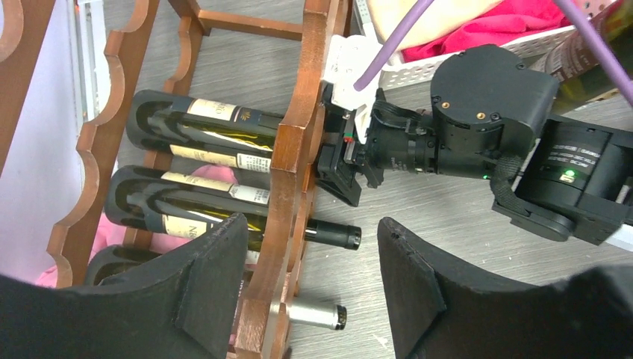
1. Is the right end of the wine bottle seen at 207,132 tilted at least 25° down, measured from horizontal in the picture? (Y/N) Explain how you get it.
Ends: right 275,150; left 129,112
Result: N
